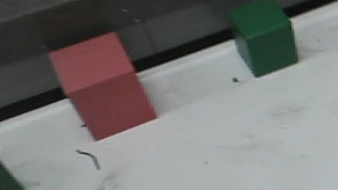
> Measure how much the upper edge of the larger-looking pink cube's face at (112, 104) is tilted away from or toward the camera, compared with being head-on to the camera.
Toward the camera by 38 degrees
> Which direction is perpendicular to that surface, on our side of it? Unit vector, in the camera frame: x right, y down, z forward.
x=0.30, y=0.59, z=-0.75
